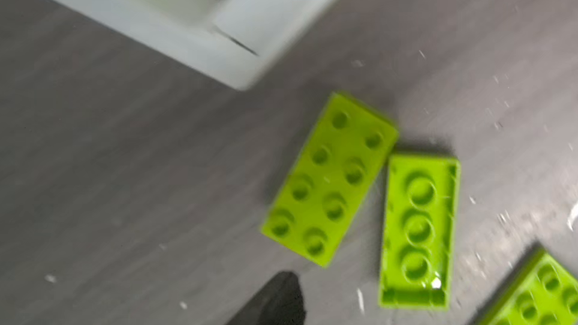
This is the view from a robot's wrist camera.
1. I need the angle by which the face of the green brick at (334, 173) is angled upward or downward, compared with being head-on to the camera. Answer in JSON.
{"direction": "down", "degrees": 15}
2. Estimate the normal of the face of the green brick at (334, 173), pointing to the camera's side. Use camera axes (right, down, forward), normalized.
[-0.29, 0.23, -0.93]
